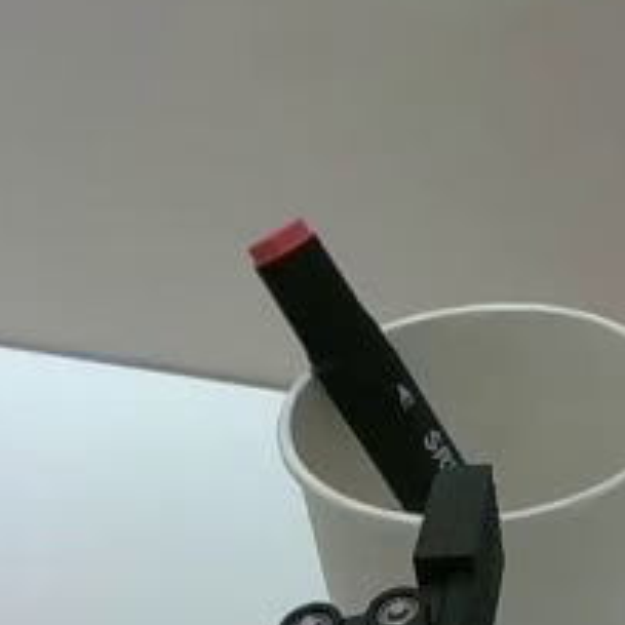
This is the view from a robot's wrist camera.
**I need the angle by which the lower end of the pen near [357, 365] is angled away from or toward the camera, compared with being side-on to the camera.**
12 deg away from the camera.

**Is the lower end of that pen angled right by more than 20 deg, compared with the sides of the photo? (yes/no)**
Yes.

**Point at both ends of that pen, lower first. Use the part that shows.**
[442, 497] and [273, 233]

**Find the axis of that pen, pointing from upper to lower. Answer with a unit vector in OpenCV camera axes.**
[0.52, 0.84, 0.16]

